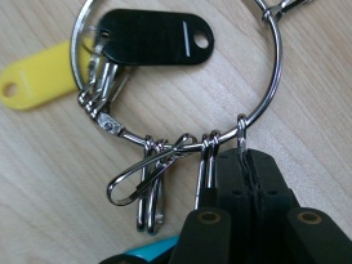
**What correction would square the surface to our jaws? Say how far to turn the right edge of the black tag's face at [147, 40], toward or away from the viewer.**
Turn it 12° toward the viewer

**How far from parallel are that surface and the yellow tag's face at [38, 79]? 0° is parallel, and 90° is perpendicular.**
11°

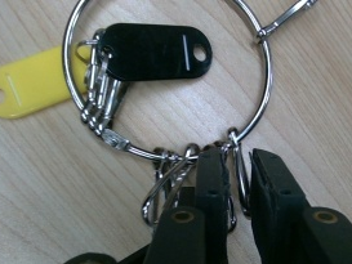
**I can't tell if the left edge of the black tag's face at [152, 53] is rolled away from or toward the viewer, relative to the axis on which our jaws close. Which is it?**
Toward the viewer

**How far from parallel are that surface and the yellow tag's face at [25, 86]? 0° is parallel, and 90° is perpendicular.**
16°

